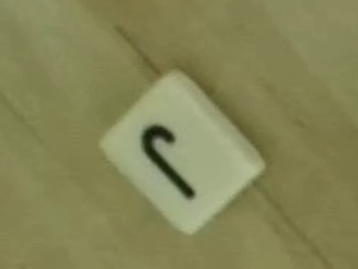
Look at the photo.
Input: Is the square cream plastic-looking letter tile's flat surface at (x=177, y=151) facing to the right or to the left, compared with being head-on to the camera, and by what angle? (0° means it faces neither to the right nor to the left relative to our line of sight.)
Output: to the left by 33°
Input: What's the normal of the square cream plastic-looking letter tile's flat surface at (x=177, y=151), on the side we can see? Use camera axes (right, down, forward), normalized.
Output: (-0.51, 0.28, -0.81)
